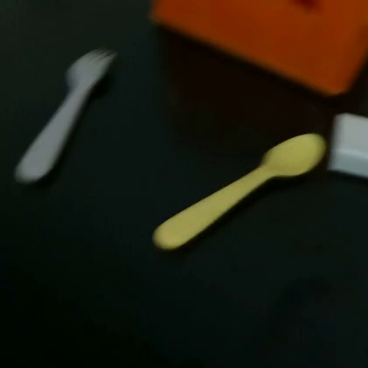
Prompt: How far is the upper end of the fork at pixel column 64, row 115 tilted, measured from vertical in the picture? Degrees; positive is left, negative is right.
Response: -28

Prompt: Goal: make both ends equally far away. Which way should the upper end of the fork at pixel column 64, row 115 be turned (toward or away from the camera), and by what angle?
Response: Turn it toward the camera by 41 degrees.

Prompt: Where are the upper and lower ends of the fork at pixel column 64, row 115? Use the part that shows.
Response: column 101, row 45 and column 27, row 185

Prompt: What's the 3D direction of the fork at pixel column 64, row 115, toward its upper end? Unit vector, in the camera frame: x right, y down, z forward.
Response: x=0.23, y=-0.75, z=0.62

